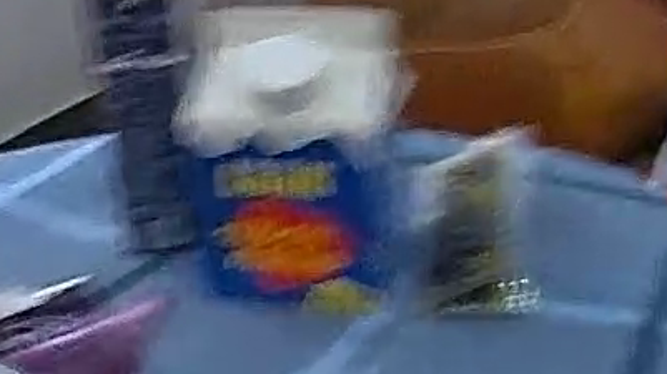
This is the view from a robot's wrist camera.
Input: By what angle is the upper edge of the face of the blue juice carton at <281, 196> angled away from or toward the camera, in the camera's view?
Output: toward the camera by 22 degrees
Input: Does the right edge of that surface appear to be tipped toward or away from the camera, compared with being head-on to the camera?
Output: toward the camera
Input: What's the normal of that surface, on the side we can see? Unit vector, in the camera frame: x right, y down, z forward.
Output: (-0.20, 0.35, -0.91)
